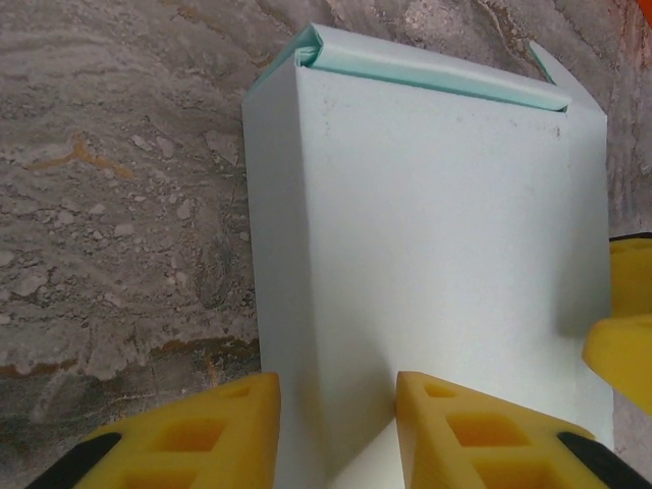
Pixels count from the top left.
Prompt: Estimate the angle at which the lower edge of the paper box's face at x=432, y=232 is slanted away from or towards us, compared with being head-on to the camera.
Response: towards by 1°

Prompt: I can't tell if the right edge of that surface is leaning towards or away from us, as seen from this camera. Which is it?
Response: away

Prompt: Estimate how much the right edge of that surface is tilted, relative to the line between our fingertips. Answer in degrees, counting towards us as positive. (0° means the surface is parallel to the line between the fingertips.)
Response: -32

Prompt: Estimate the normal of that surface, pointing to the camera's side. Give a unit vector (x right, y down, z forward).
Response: x=0.51, y=0.01, z=-0.86

